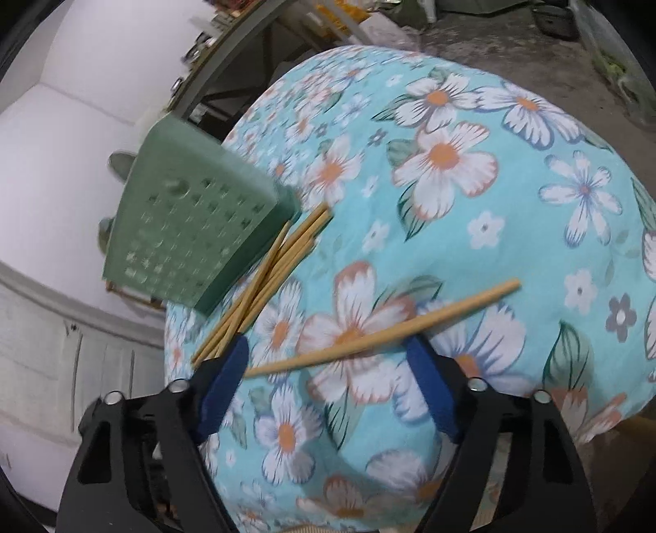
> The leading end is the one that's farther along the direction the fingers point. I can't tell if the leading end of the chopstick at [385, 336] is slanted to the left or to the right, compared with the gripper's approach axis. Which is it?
To the left
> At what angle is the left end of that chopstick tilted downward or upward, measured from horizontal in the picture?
19° downward
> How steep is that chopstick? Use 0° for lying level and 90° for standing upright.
1°
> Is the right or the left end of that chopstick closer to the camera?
The right end
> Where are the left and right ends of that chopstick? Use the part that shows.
[243, 374] and [519, 280]
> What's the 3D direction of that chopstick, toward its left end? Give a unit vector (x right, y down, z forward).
x=-0.73, y=0.42, z=0.53
